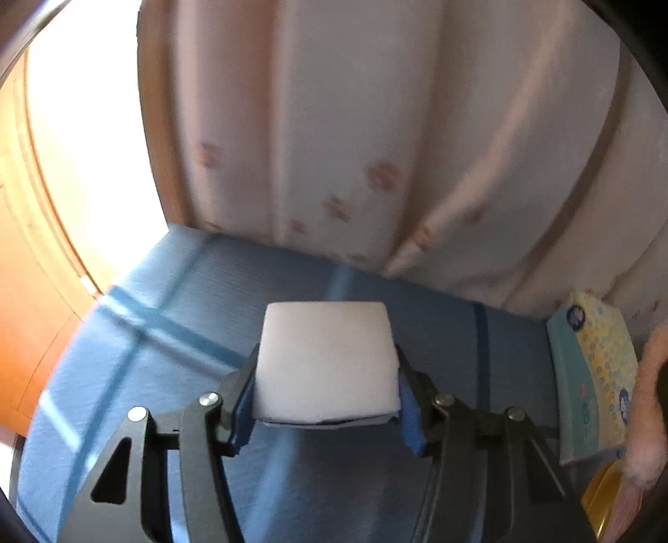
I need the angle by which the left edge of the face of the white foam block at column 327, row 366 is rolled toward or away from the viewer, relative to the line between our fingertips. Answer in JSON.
{"direction": "toward", "degrees": 1}
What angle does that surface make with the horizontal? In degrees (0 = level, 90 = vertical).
4°
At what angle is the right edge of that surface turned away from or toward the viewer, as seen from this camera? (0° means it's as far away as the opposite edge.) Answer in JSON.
{"direction": "away", "degrees": 2}
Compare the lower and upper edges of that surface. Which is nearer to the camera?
lower
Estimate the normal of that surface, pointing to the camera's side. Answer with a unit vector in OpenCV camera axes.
[0.06, -0.69, -0.73]
